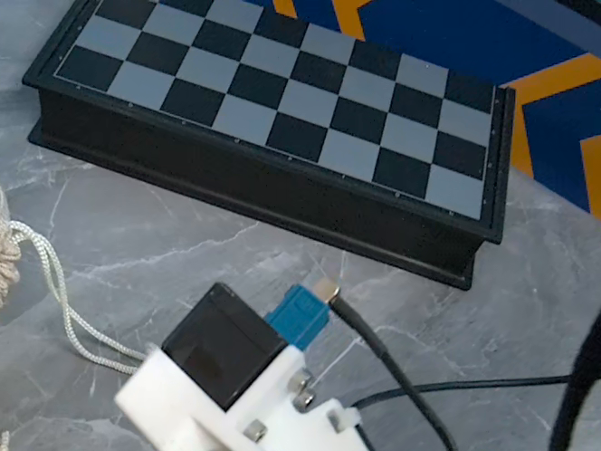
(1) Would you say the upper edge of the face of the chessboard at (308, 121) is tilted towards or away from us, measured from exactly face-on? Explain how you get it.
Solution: Normal (right, down, forward): (0.25, -0.75, -0.61)
Result: Away.
